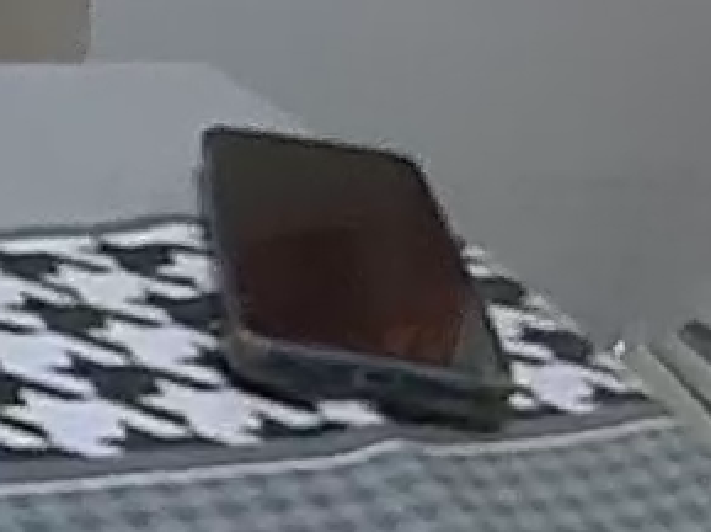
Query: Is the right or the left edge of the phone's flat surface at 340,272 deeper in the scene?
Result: right
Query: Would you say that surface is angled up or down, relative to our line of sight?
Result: up
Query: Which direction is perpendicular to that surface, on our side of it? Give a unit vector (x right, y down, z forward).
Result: [0.17, -0.91, -0.38]
